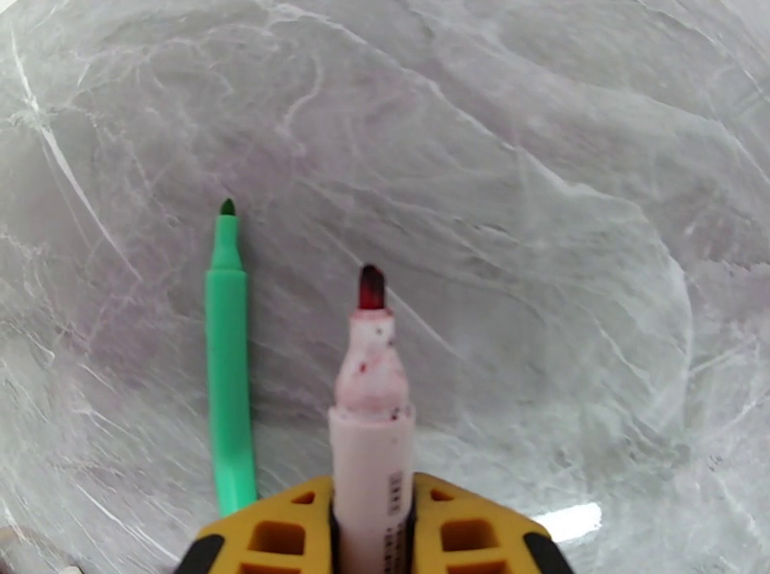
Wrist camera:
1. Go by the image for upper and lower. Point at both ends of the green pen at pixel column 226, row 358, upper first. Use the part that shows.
column 230, row 199 and column 240, row 515
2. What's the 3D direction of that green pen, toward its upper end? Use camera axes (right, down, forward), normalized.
x=-0.02, y=-1.00, z=0.09
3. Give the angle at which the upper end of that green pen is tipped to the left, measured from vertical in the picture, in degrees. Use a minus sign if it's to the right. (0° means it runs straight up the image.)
2
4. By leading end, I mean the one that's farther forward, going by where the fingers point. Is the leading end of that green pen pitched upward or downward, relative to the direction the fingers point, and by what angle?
upward by 58 degrees
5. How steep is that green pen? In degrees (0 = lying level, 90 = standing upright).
1 degree
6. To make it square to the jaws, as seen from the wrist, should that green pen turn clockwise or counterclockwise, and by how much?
turn it clockwise by 1 degree
